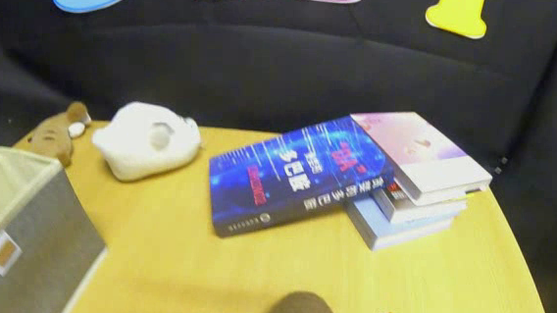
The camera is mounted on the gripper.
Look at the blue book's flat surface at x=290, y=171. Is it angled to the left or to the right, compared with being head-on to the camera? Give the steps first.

Normal (right, down, forward): [-0.25, -0.77, -0.59]
Result: To the left.

